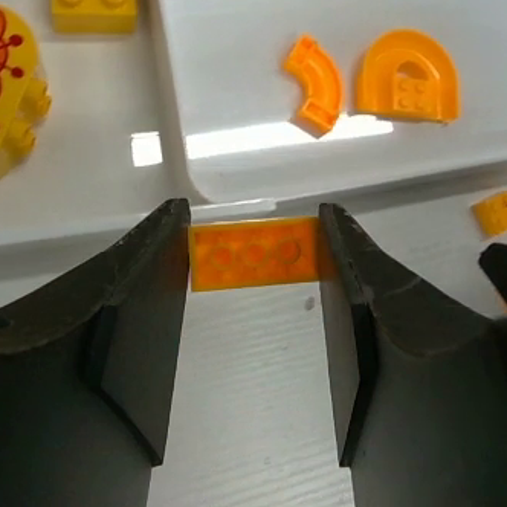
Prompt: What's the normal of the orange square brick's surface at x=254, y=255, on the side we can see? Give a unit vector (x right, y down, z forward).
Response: x=0.05, y=0.23, z=-0.97

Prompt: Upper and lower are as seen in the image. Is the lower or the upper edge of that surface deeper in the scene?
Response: The lower edge

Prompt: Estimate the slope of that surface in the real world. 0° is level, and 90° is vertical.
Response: 18°

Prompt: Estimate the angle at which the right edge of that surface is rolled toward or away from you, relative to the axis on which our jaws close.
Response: 6° away from me

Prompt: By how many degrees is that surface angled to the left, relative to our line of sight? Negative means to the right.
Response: -3

